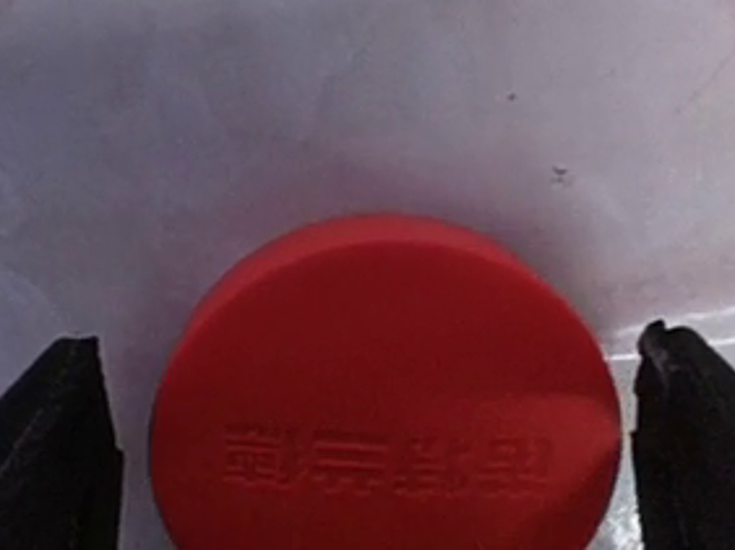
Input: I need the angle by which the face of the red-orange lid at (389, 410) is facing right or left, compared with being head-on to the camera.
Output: 6° right
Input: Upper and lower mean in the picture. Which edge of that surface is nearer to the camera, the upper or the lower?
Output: The upper edge
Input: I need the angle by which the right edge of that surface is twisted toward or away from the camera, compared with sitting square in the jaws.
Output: 5° away from the camera
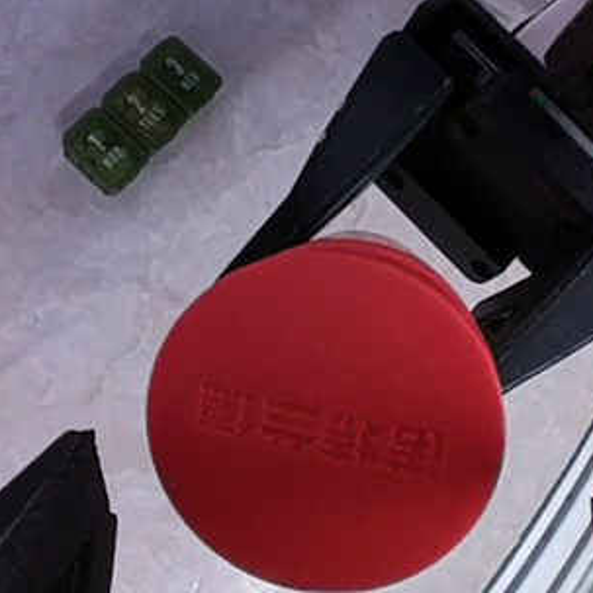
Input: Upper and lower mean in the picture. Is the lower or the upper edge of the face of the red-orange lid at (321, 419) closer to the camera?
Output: The upper edge
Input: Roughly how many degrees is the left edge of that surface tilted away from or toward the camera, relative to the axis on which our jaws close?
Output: 6° away from the camera
